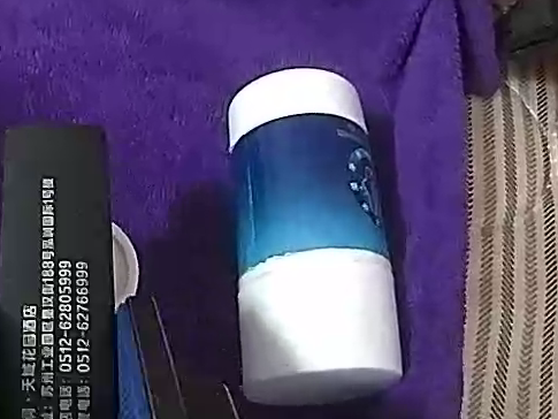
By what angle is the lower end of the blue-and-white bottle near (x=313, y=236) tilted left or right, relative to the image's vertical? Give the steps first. Ends: lower (x=324, y=405); upper (x=291, y=67)
Result: Right by 6 degrees
